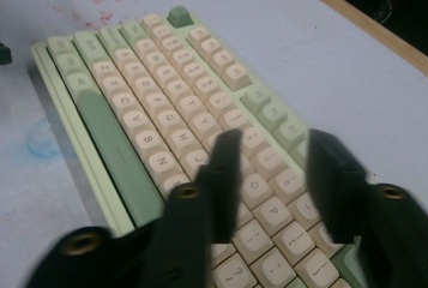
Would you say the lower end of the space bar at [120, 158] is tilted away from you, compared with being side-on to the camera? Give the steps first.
Ends: lower [152, 219]; upper [86, 92]
Axis, upper to lower (right, down, forward): x=0.52, y=0.71, z=-0.48
Result: No
